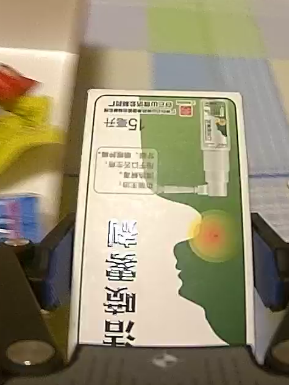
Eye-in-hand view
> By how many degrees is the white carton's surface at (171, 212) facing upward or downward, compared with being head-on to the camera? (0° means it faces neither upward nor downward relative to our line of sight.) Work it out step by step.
Normal (right, down, forward): [-0.08, -0.45, -0.89]
Result: 24° up
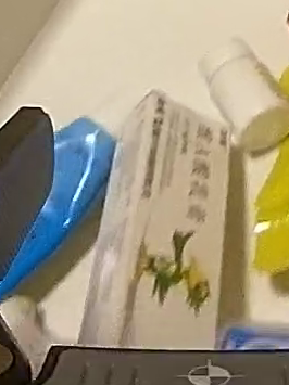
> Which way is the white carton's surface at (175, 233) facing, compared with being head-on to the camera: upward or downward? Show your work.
Normal (right, down, forward): [0.49, -0.48, -0.72]
Result: up
